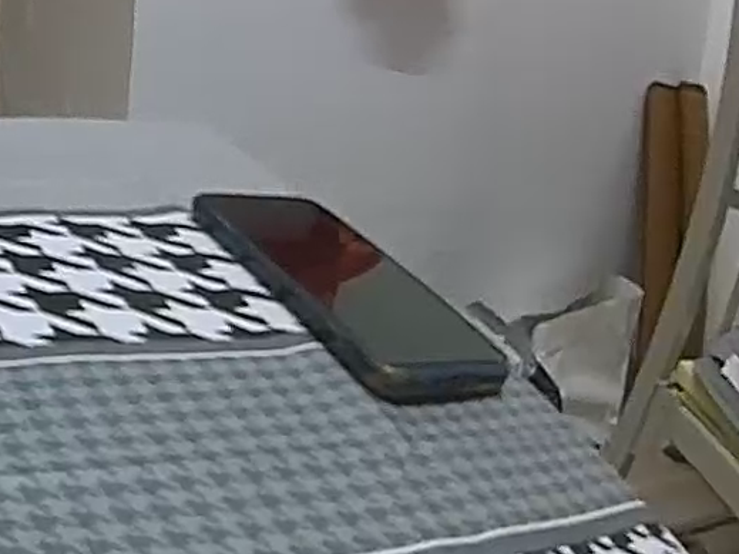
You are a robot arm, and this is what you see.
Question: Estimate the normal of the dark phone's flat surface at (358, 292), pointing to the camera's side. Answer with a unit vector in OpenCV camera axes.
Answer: x=0.26, y=-0.90, z=-0.36

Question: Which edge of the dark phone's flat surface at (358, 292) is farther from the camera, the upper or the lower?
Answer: the upper edge

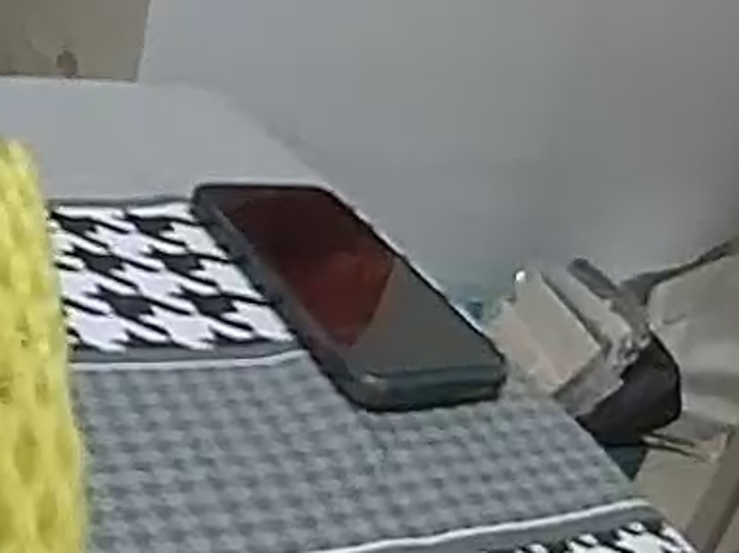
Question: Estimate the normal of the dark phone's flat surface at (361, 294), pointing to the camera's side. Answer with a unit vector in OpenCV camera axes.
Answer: x=0.24, y=-0.87, z=-0.42

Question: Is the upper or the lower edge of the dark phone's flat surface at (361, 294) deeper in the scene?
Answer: the upper edge

